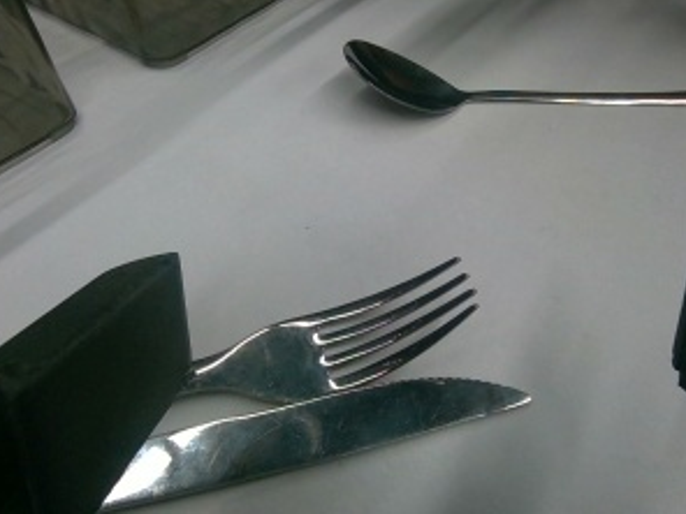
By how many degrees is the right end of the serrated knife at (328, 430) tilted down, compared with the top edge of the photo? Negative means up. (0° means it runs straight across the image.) -13
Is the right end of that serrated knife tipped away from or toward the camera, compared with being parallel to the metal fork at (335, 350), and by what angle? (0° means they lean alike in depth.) toward the camera by 3 deg
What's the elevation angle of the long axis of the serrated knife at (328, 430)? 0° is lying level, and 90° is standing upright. 0 deg
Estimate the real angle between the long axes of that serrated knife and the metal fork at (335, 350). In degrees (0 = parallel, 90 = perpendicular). 4 deg
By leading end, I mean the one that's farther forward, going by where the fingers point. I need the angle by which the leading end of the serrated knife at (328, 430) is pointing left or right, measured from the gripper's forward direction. right by 75 deg
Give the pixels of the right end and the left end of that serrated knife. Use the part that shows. (525, 384) and (102, 481)
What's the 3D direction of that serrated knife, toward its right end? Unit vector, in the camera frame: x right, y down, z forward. x=0.98, y=-0.15, z=0.13
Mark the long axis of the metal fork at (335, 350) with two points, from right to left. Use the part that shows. (480, 315) and (178, 387)
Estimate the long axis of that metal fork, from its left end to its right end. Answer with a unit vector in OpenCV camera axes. x=0.96, y=-0.18, z=0.19
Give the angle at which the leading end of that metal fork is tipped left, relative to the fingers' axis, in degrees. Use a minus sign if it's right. -72
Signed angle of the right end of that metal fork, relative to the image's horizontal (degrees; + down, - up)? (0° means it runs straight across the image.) -14
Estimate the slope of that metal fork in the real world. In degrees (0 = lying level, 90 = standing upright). 2 deg
